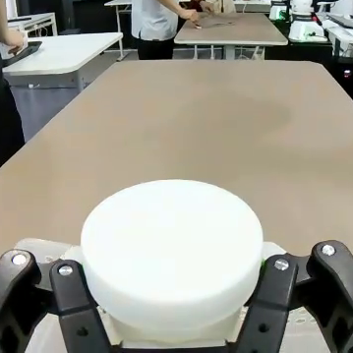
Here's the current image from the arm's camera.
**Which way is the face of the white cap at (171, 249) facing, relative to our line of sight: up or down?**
Up

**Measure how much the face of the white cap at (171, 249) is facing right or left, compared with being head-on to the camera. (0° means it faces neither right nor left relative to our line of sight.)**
Left by 4°

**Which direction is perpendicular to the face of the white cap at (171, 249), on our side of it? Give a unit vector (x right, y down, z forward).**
[-0.04, -0.81, -0.59]

